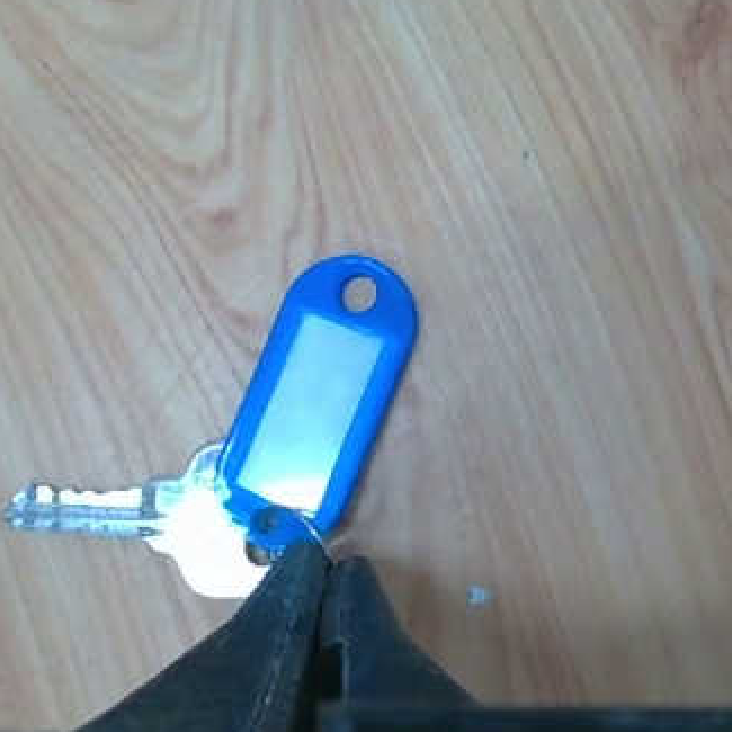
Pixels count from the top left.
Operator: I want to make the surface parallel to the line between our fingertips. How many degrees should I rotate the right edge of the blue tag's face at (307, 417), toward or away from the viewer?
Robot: turn it away from the viewer by 11 degrees
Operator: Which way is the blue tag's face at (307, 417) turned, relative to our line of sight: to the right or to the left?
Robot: to the left
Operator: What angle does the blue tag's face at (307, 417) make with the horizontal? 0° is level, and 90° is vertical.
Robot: 1 degree
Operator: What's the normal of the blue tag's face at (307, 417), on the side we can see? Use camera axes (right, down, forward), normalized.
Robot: [-0.20, -0.10, -0.97]
